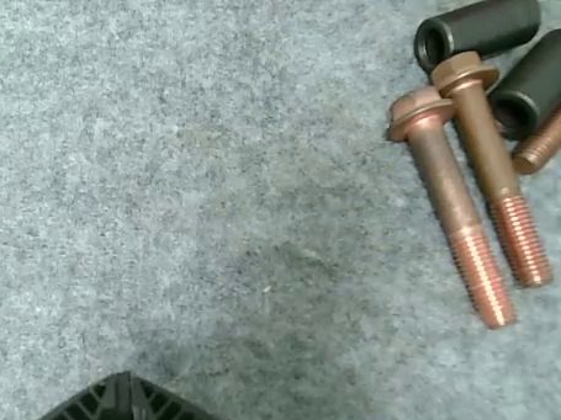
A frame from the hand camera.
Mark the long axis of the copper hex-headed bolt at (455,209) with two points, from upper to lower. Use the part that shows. (410,93) and (501,326)
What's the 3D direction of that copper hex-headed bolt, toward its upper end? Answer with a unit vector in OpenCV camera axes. x=-0.29, y=-0.91, z=0.31
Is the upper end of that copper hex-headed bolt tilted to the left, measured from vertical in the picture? Yes
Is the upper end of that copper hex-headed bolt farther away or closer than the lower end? Farther away
